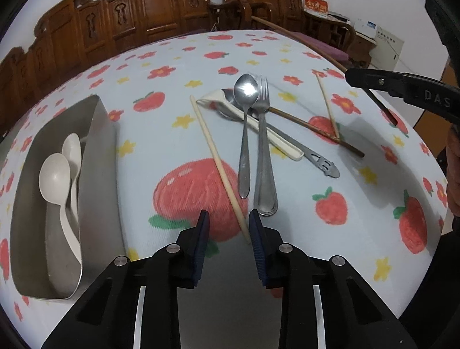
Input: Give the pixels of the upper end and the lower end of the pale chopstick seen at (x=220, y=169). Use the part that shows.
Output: (x=191, y=95) and (x=250, y=242)
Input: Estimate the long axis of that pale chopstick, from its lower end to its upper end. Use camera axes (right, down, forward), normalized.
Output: x=-0.34, y=-0.79, z=0.51
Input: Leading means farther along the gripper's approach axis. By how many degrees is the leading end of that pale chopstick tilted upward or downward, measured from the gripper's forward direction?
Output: 40 deg up
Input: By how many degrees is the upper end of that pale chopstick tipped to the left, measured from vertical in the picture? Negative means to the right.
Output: 22
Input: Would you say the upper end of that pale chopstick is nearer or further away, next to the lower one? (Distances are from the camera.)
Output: Further away
